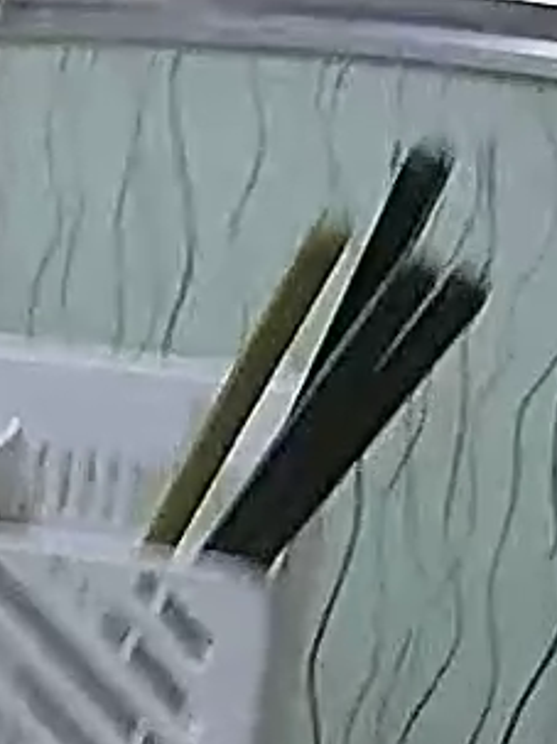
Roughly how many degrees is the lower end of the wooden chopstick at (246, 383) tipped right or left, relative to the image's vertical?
29° left
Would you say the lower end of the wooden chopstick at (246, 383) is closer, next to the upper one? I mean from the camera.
No
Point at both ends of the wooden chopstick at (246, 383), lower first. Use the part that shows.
(153, 548) and (338, 219)
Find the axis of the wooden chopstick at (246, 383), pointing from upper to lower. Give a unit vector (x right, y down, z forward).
(-0.37, 0.64, 0.67)
